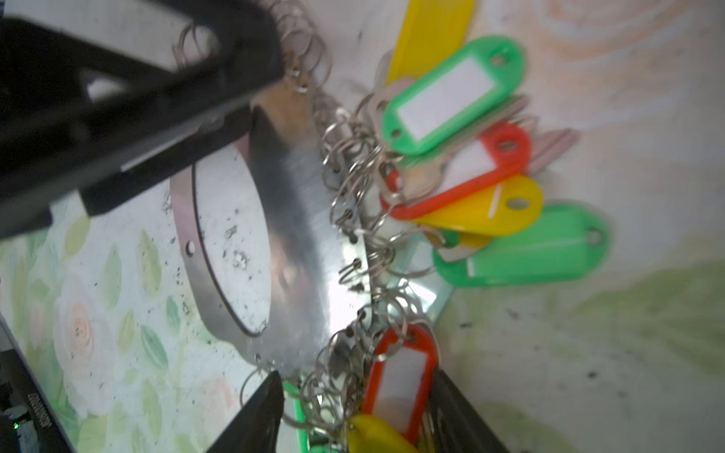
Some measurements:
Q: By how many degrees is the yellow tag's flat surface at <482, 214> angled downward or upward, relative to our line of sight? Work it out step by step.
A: Normal (right, down, forward): x=-0.36, y=-0.04, z=-0.93
Result: Upward by 4°.
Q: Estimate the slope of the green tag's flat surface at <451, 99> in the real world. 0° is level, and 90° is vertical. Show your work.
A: Normal (right, down, forward): x=-0.25, y=-0.13, z=-0.96
Up: x=-0.38, y=-0.03, z=-0.92
Result: 10°.
